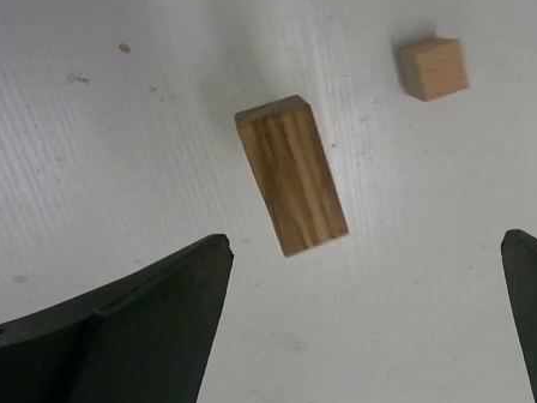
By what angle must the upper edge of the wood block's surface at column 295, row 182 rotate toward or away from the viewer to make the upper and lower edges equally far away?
Turn it 18 degrees away from the viewer

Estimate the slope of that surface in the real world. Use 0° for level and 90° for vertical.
1 degree

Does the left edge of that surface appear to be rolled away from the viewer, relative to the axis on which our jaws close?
No

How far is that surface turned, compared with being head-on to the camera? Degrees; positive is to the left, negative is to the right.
-8

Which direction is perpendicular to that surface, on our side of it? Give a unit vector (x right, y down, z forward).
[0.08, 0.34, -0.94]

